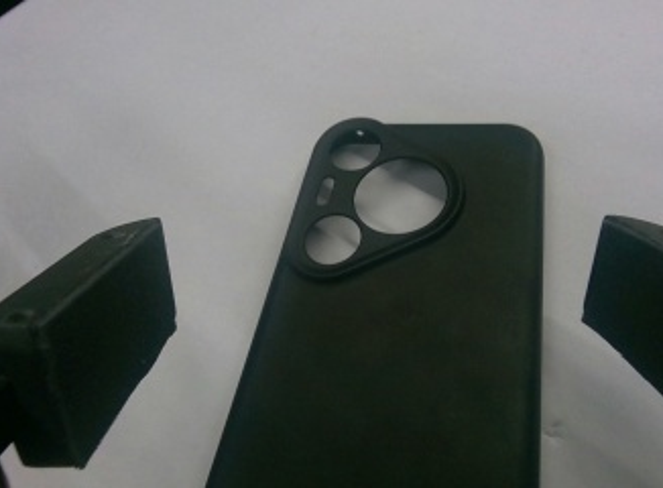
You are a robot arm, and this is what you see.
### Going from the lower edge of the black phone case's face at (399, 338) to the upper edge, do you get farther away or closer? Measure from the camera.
farther away

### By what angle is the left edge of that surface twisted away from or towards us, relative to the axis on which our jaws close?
14 deg away from us

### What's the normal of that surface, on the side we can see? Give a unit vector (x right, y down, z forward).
[-0.26, -0.50, -0.83]

